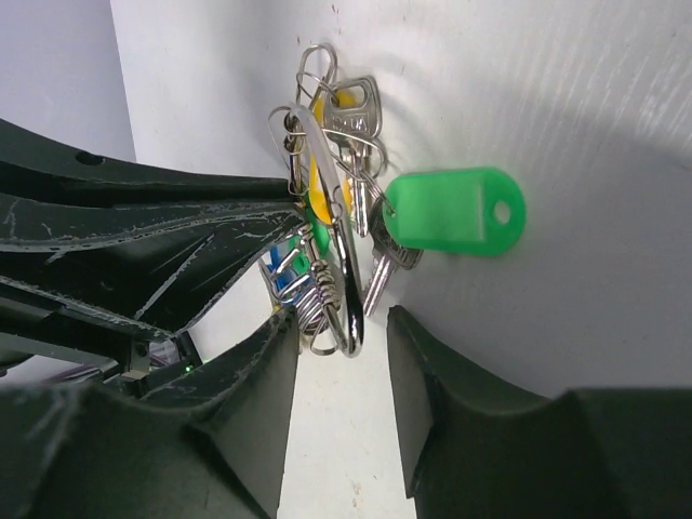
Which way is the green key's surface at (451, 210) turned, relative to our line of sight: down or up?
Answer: down
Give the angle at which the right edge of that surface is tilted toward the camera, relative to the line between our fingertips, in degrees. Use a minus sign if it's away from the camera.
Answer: 54
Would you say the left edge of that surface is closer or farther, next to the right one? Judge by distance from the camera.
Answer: farther
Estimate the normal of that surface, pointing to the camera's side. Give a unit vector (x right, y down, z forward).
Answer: (-0.81, 0.21, -0.54)
